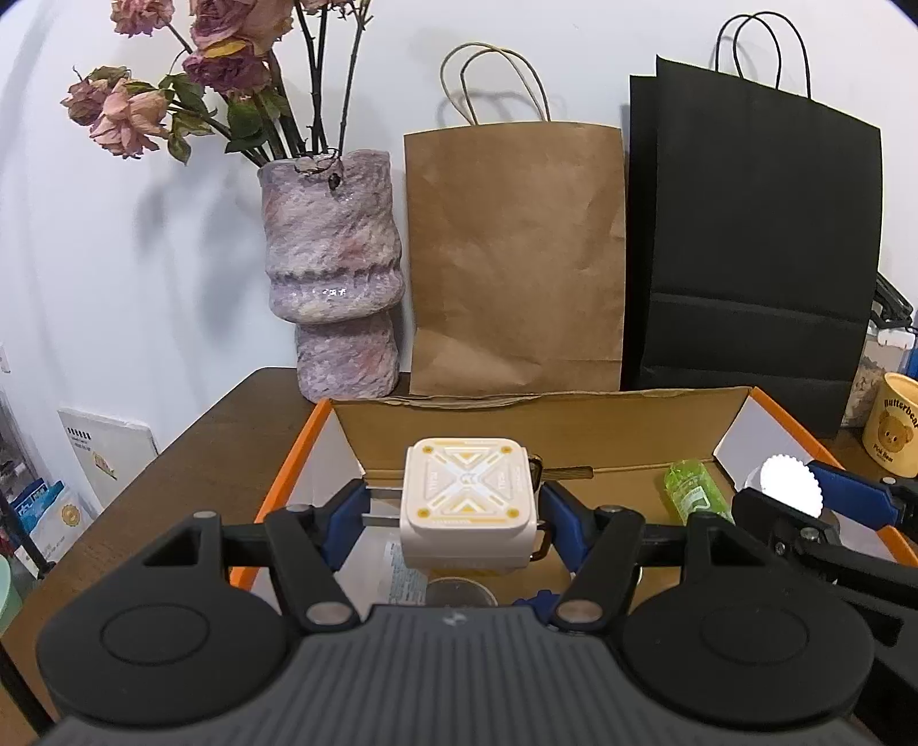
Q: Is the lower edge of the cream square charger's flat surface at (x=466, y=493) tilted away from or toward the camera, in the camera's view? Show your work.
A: Normal (right, down, forward): [-0.01, -0.82, -0.57]
Result: Toward.
